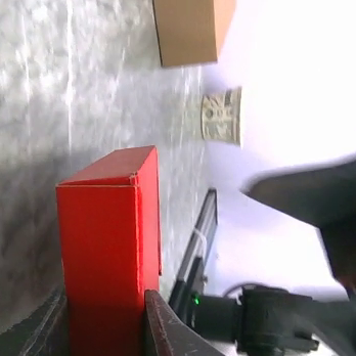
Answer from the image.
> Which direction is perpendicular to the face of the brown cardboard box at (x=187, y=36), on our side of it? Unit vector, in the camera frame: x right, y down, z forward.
[-0.24, 0.60, -0.77]
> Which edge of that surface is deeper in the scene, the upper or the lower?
The lower edge.
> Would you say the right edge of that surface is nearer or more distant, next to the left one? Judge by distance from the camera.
Nearer.
